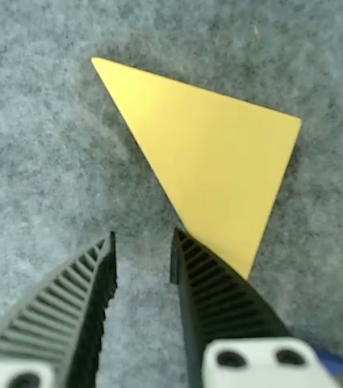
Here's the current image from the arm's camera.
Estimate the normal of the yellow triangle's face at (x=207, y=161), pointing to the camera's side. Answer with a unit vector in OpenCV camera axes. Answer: x=0.01, y=0.19, z=-0.98
